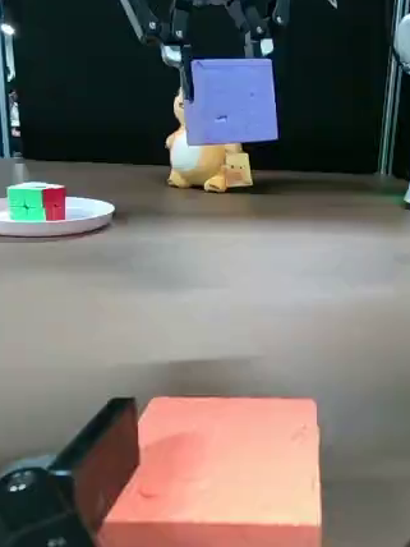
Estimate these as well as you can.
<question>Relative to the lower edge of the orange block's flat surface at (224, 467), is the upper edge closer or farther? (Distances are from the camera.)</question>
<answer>Farther</answer>
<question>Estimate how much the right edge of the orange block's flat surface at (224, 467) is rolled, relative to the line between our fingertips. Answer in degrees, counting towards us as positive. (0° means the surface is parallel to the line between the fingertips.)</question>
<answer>-2</answer>
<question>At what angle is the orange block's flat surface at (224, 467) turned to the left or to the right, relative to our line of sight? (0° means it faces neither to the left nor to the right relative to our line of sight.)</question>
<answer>5 degrees to the left</answer>
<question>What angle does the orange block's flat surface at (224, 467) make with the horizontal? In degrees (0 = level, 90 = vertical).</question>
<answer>3 degrees</answer>
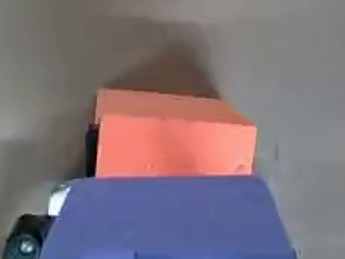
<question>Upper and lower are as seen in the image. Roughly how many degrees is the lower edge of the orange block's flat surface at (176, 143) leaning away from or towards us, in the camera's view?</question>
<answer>9 degrees away from us</answer>
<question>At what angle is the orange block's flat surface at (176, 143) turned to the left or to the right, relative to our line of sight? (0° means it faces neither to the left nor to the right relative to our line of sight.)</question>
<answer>8 degrees to the right</answer>
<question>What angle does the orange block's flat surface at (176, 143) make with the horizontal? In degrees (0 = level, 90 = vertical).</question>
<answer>8 degrees</answer>
